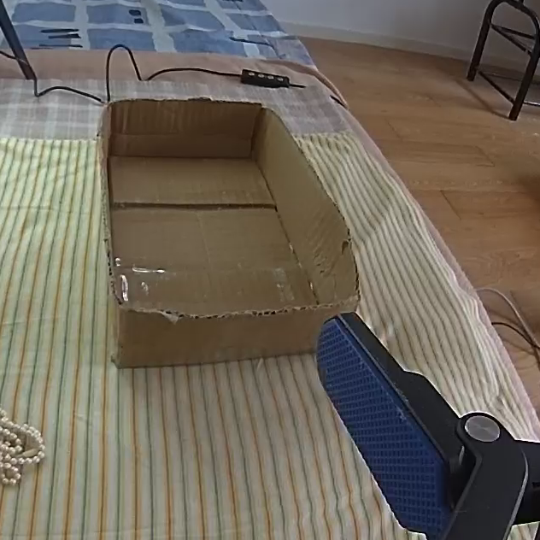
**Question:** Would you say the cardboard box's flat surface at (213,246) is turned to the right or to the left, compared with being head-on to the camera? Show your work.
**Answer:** Normal (right, down, forward): x=0.22, y=-0.70, z=-0.68
Result: Right.

